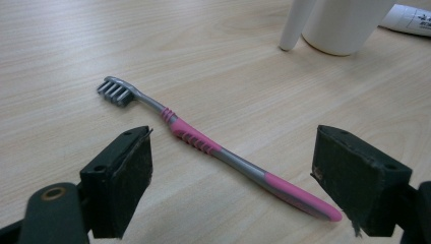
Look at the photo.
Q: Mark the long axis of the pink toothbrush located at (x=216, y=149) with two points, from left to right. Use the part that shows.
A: (x=105, y=77) and (x=337, y=226)
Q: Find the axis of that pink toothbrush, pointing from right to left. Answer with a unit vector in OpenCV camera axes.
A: (-0.83, -0.50, 0.26)
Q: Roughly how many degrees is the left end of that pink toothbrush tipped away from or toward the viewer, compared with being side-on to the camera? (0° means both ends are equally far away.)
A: away from the viewer by 15 degrees
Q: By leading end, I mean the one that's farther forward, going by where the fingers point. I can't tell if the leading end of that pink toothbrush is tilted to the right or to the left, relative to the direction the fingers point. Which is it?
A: to the left
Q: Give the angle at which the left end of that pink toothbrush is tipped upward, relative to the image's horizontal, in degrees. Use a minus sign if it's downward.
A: 33
